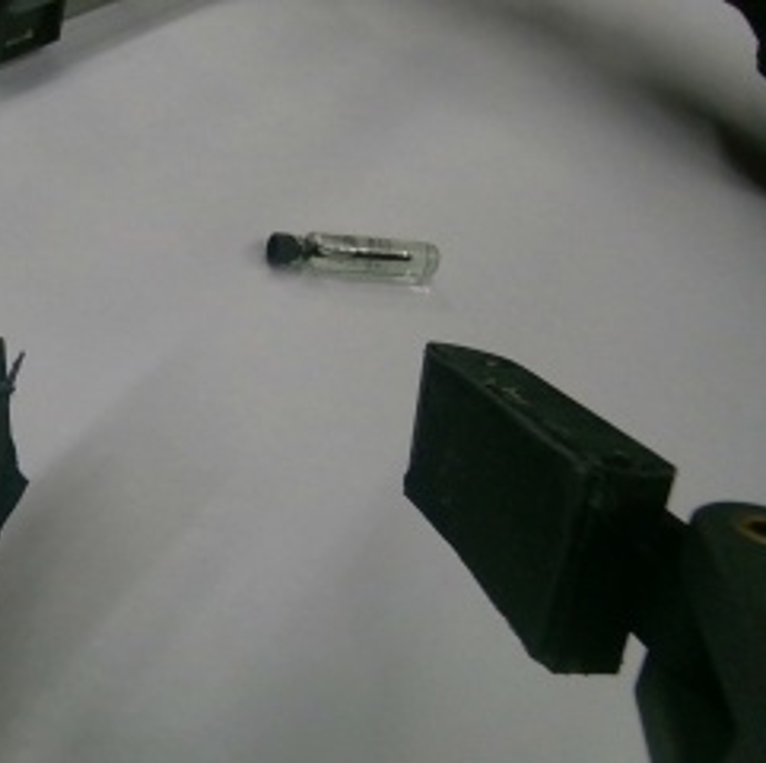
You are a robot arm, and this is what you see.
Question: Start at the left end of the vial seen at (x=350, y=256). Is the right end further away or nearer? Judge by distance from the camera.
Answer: Further away.

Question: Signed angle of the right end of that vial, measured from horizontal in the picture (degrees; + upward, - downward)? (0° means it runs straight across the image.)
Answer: -6

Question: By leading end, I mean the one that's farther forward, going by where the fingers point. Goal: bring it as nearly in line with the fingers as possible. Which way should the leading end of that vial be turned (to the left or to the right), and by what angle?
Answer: Turn it 74 deg left.

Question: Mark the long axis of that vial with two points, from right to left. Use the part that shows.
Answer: (x=437, y=265) and (x=267, y=248)

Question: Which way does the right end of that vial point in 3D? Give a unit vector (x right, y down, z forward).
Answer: [0.80, 0.03, 0.60]

